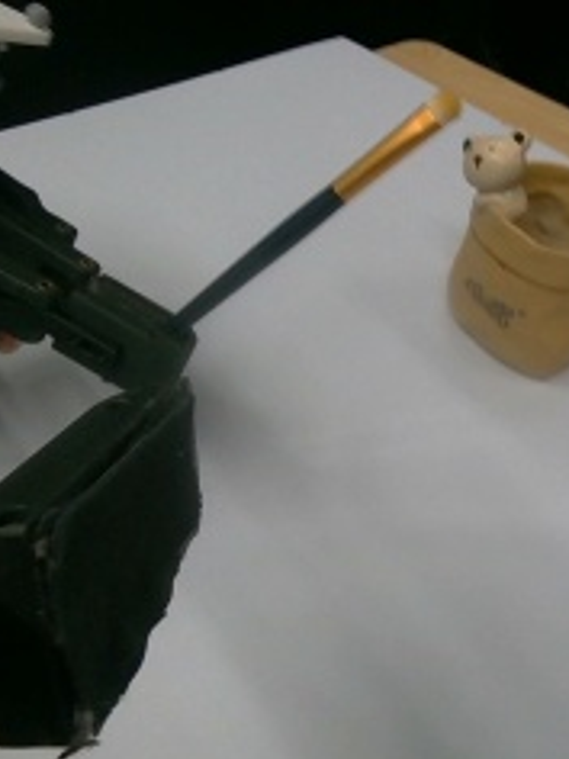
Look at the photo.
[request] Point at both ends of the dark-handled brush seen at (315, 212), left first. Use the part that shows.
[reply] (177, 325) and (456, 97)
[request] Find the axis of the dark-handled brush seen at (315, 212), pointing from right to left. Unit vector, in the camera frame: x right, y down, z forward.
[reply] [-0.70, 0.52, 0.49]
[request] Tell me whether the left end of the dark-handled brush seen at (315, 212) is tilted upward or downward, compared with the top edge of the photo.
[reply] Down.
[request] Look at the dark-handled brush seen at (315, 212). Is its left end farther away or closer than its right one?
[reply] Farther away.
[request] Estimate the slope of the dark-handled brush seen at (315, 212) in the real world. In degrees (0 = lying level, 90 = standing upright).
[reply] 41 deg.
